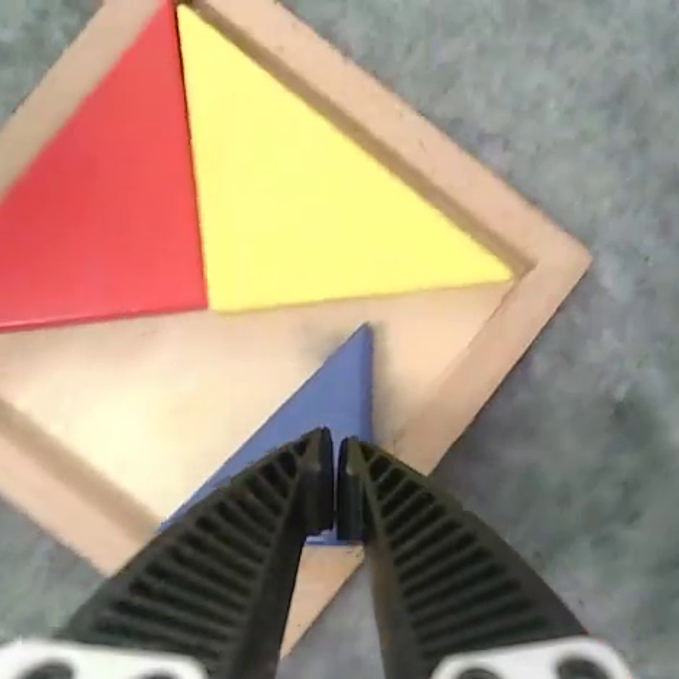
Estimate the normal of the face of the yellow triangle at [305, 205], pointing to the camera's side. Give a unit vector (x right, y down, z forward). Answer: x=0.01, y=-0.02, z=-1.00
